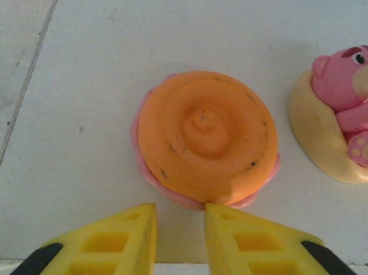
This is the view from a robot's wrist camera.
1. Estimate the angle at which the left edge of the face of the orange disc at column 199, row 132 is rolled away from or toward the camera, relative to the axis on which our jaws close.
toward the camera by 10°
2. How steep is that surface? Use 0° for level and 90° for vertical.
2°
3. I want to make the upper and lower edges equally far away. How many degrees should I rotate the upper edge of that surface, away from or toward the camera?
turn it toward the camera by 23°
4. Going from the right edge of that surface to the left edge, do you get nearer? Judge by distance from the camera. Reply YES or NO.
YES
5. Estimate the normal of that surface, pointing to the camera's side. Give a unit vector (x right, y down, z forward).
x=0.19, y=-0.37, z=-0.91
